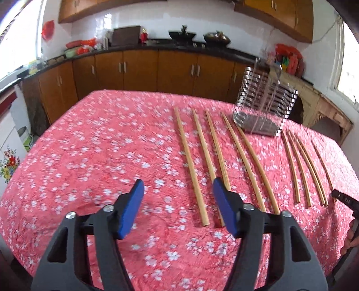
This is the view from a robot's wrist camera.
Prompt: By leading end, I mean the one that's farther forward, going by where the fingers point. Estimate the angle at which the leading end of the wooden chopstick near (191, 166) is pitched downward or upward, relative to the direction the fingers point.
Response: upward by 26°

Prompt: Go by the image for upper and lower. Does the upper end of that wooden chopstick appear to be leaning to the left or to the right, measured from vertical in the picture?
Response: to the left

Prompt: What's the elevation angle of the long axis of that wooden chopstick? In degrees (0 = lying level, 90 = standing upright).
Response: 1°

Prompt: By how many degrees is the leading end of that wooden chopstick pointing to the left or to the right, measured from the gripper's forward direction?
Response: to the left by 9°

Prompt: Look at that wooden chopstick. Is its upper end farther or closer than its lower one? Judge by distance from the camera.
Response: farther

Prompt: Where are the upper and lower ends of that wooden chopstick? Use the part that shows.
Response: (175, 107) and (206, 225)

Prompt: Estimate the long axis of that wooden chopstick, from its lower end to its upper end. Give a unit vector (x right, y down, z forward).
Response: (-0.14, -0.66, 0.74)

